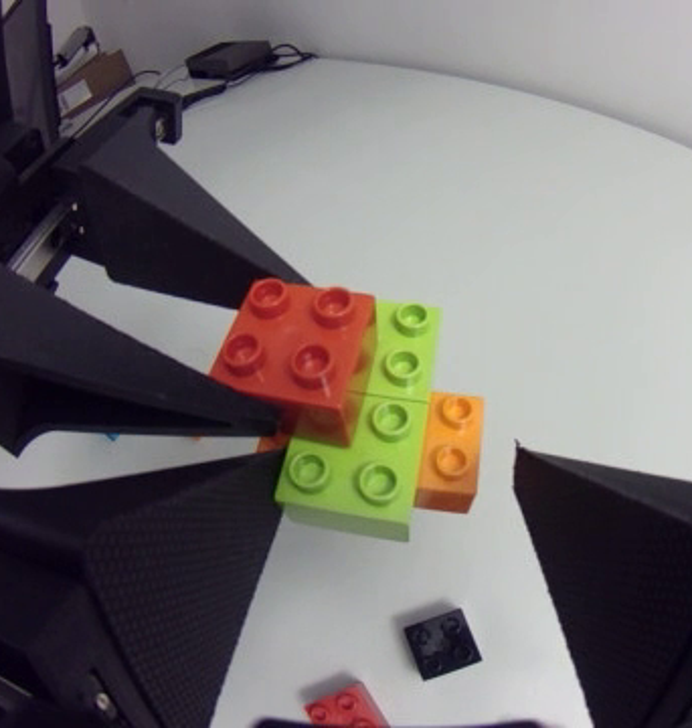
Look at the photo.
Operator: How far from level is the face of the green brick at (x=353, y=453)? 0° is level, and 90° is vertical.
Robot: 7 degrees
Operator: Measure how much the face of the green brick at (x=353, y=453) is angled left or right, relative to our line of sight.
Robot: 7 degrees left
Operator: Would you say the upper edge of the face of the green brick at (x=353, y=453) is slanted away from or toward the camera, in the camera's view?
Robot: away
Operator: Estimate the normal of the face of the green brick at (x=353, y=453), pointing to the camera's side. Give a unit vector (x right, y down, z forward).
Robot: x=-0.12, y=-0.53, z=-0.84
